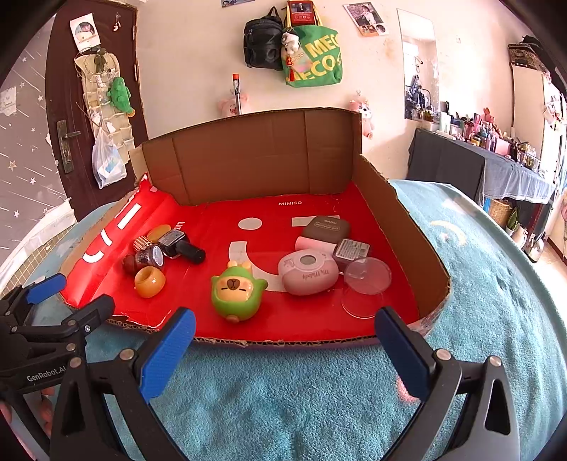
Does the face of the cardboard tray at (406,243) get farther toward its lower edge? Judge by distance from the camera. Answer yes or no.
Yes.
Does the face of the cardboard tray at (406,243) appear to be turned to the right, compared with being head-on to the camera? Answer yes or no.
No.
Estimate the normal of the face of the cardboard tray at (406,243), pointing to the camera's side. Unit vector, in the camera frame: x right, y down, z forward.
[-0.99, 0.09, 0.12]
